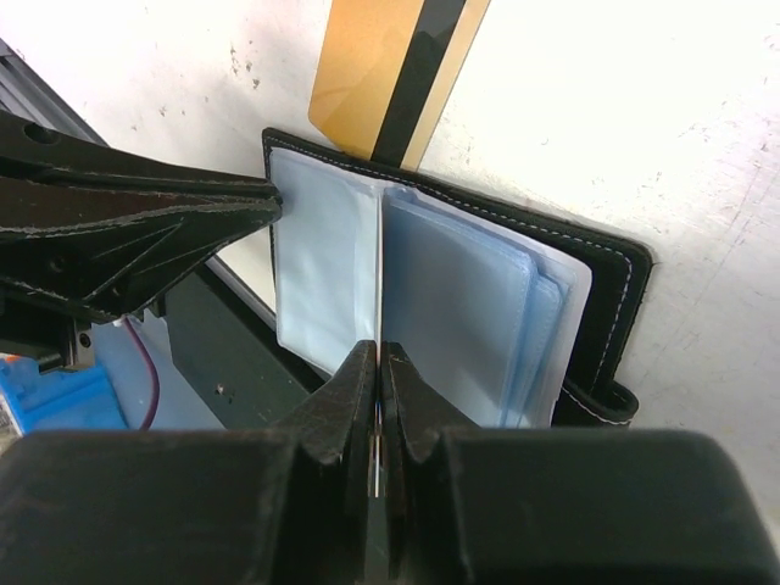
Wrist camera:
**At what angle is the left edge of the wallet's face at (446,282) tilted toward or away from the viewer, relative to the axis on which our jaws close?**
46 degrees away.

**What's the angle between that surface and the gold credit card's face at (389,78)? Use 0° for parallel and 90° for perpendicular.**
3 degrees.

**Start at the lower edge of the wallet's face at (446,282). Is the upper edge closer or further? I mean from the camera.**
Closer.

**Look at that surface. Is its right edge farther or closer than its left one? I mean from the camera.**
Closer.

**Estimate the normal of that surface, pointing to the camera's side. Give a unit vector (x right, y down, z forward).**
x=-0.72, y=0.34, z=-0.61

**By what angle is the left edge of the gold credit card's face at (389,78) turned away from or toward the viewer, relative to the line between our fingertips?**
44 degrees away.

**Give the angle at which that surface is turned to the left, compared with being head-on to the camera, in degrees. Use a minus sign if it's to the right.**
43

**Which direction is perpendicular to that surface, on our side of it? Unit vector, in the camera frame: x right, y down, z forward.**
x=-0.69, y=0.36, z=-0.63

